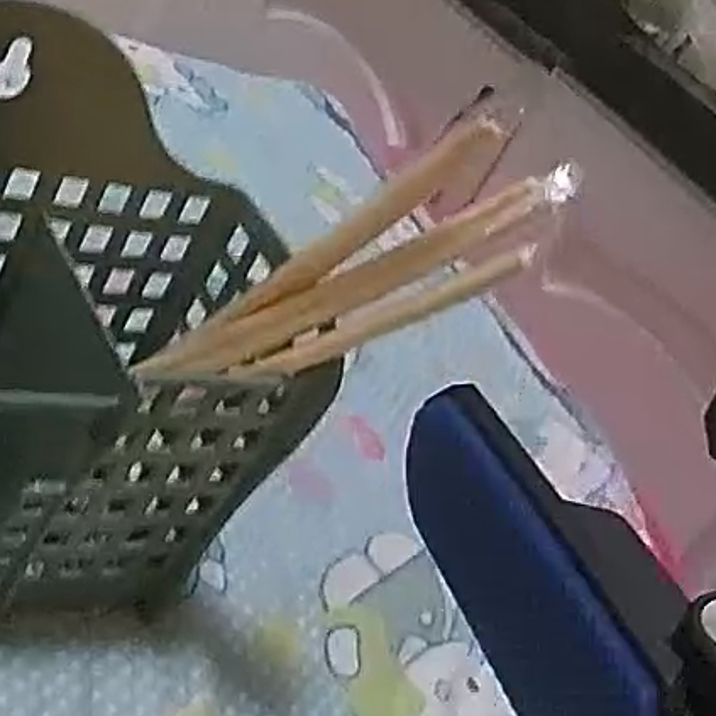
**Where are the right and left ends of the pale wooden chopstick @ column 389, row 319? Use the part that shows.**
column 539, row 250 and column 236, row 382

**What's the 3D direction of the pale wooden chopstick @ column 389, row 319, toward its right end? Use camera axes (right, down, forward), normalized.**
(0.89, -0.35, -0.30)

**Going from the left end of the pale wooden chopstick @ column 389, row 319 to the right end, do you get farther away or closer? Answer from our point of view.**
Closer.

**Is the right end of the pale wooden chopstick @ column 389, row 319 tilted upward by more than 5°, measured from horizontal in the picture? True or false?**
True.

